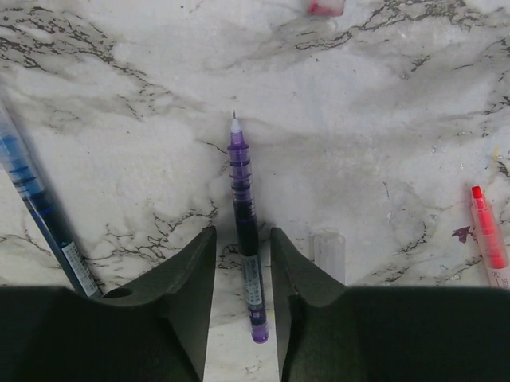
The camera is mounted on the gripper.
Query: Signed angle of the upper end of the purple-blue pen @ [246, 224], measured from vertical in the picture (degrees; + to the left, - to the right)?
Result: 7
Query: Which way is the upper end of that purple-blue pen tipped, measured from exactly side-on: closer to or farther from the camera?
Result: Closer to the camera
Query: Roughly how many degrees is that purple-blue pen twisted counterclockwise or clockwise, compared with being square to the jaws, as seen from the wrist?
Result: 6° counterclockwise
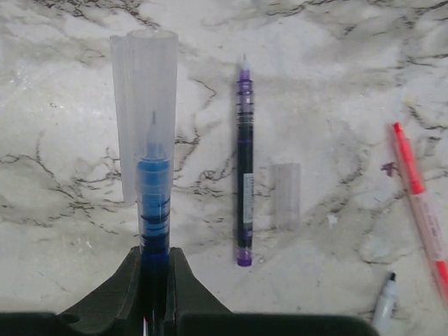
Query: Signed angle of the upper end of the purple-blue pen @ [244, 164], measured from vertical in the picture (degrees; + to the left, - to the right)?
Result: 0
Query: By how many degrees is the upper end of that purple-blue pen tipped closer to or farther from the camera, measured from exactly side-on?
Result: 5° closer to the camera
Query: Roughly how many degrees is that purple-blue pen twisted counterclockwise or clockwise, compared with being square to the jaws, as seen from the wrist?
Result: 3° counterclockwise
